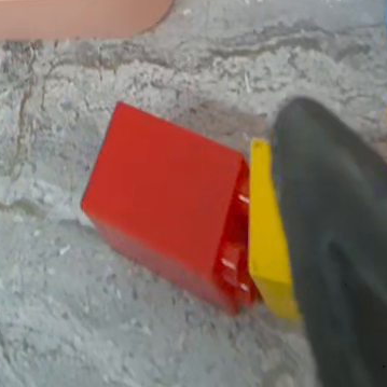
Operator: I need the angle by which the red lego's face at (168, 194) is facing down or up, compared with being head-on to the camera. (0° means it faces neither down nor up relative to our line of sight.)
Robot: up by 19°
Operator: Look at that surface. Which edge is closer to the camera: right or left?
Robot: right
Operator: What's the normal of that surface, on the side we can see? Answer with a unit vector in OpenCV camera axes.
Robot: [-0.20, -0.32, -0.93]
